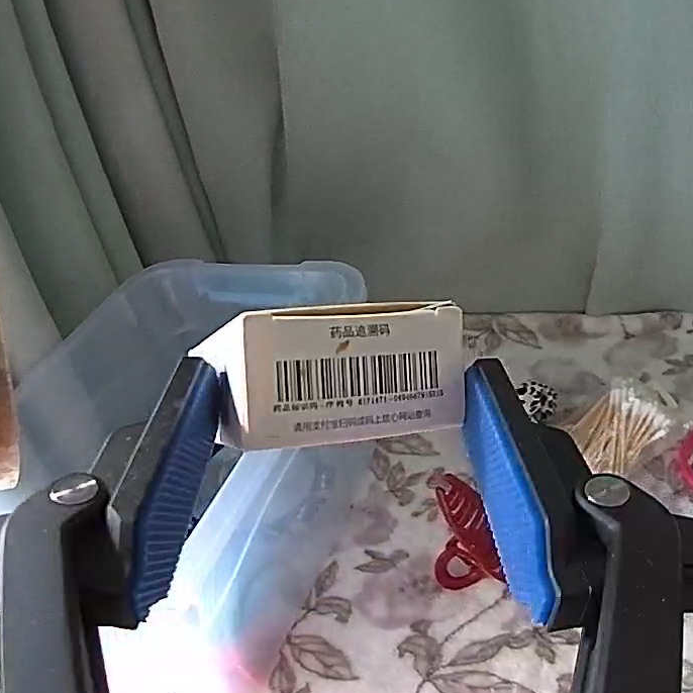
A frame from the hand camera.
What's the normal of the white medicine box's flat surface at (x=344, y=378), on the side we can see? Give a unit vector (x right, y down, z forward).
x=0.30, y=0.13, z=-0.95
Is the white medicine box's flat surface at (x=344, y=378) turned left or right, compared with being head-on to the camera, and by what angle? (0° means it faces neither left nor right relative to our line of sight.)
Right by 18 deg
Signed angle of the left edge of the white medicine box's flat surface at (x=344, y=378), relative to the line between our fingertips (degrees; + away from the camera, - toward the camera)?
-16
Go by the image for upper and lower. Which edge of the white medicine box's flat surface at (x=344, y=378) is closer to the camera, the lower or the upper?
The upper edge
